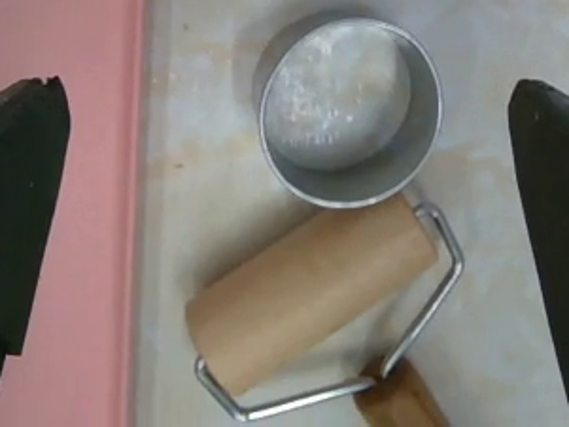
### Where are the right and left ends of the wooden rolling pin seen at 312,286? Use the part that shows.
419,218 and 200,356

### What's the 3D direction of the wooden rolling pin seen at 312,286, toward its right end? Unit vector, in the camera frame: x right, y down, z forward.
(0.86, -0.51, -0.06)

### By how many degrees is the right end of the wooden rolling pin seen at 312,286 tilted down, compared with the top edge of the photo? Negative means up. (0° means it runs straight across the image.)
-32

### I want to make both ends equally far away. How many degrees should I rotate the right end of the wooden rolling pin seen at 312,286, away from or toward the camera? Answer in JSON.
{"turn": "away", "degrees": 4}

